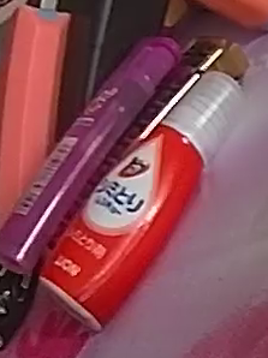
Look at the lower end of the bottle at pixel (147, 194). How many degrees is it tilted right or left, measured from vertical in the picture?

32 degrees left

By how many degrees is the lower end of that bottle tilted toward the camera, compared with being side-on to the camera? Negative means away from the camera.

20

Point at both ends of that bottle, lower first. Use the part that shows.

(77, 321) and (229, 75)

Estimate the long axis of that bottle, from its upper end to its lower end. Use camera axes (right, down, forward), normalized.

[-0.54, 0.77, -0.34]

